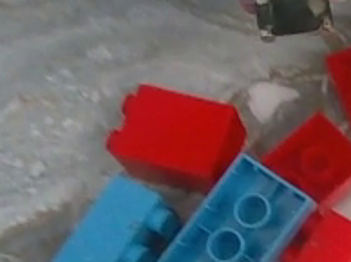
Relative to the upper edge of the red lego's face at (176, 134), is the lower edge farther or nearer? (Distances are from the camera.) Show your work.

Normal (right, down, forward): (-0.24, -0.35, -0.90)
Result: Nearer

